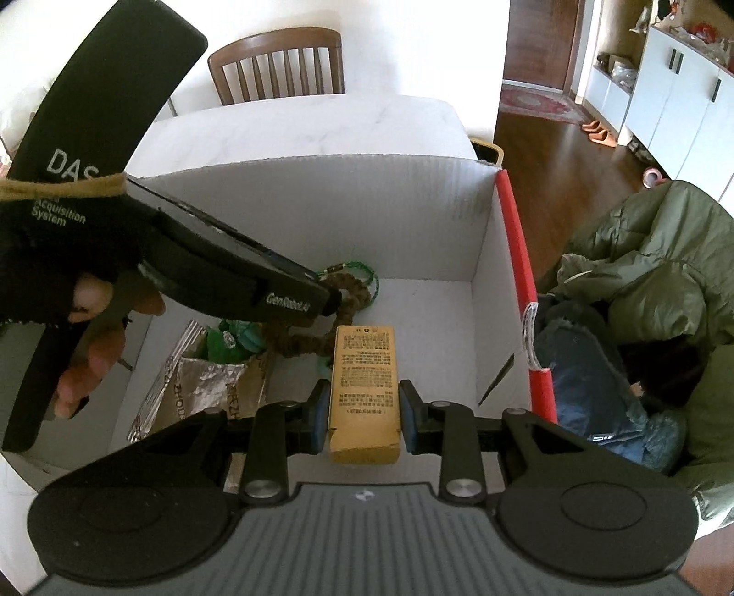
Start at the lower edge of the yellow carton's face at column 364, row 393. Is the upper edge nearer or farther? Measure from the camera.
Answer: Farther
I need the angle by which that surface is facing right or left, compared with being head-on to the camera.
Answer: Left by 1 degree
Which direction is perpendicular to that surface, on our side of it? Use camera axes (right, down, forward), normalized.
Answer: (-0.01, -0.70, -0.71)
